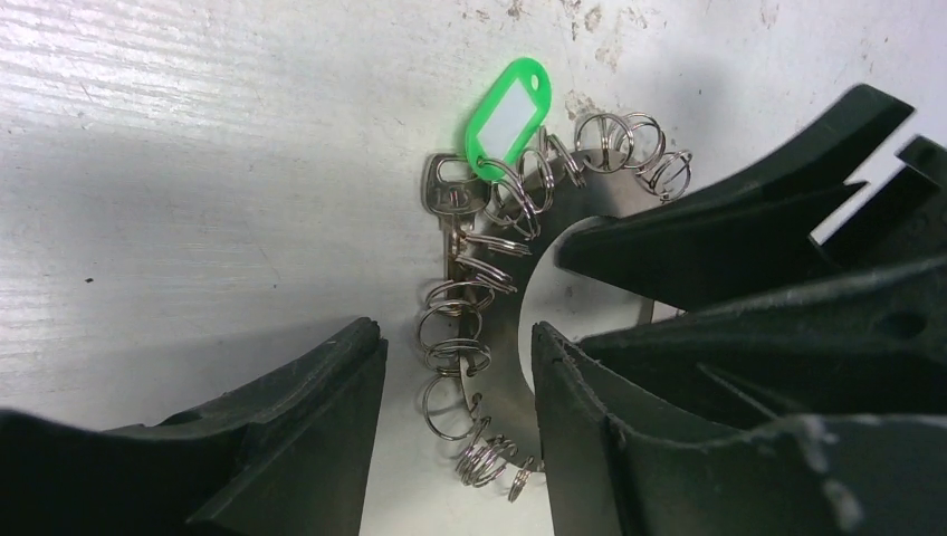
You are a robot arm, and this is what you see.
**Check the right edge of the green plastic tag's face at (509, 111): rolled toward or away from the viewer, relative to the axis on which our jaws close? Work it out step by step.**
Normal (right, down, forward): (0.59, 0.17, -0.79)
Line between the fingertips: (1.00, 0.01, -0.01)
Result: away from the viewer

